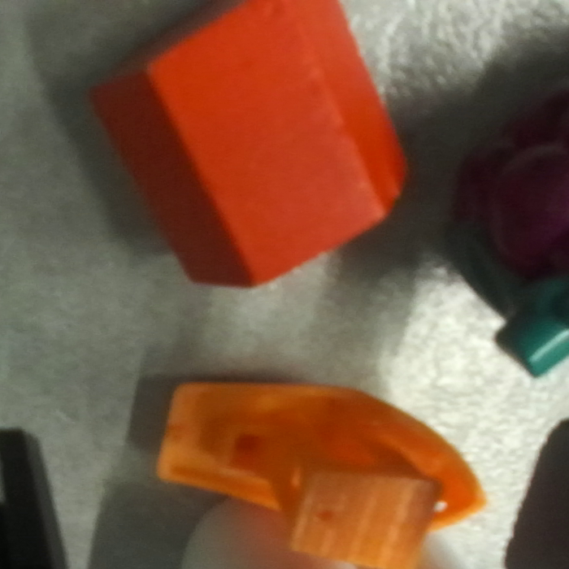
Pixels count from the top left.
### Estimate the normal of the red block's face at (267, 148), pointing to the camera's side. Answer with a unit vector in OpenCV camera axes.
[0.25, 0.27, -0.93]

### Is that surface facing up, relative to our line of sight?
no

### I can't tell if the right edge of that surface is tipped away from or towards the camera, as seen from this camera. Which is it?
away from the camera

